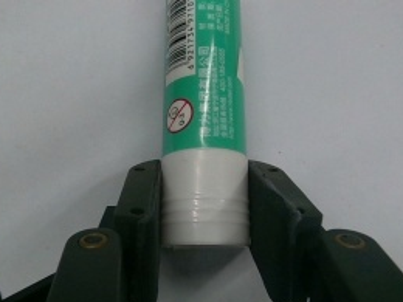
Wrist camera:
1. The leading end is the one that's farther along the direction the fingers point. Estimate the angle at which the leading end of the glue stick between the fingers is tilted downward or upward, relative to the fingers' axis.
66° up
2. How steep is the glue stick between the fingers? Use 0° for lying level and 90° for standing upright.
6°
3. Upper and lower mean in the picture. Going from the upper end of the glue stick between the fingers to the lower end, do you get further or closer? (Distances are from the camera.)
closer
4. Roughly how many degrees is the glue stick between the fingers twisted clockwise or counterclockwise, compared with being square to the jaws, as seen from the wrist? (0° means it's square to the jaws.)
1° CW
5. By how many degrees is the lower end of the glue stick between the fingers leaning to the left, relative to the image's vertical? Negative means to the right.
0
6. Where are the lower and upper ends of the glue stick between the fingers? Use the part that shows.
x=202, y=247 and x=204, y=0
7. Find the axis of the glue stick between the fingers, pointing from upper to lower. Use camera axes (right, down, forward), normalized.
[-0.01, 0.98, -0.22]
